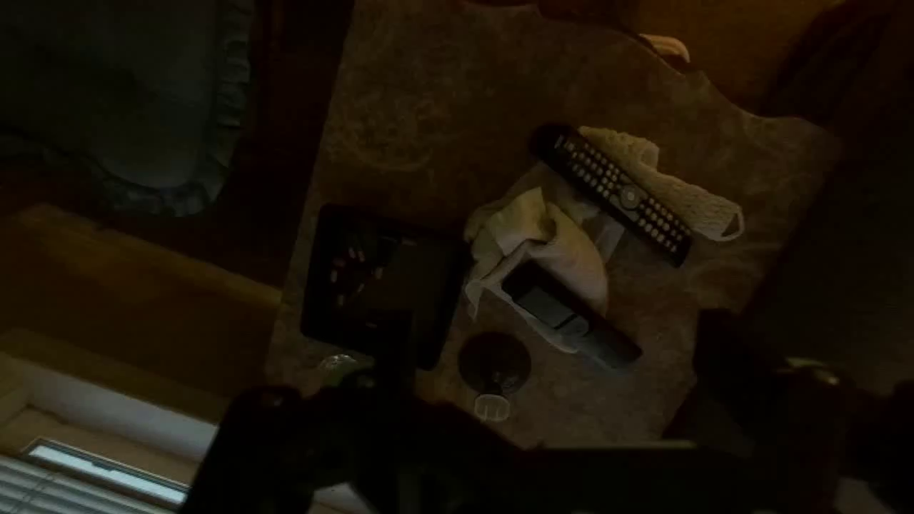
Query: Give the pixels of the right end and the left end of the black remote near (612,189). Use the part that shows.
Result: (691,254) and (537,128)
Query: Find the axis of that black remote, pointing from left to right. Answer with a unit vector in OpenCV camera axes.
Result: (0.79, 0.57, 0.21)
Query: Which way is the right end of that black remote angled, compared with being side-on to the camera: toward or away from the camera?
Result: away
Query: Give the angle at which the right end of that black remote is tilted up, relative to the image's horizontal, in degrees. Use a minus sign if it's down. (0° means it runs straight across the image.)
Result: -39
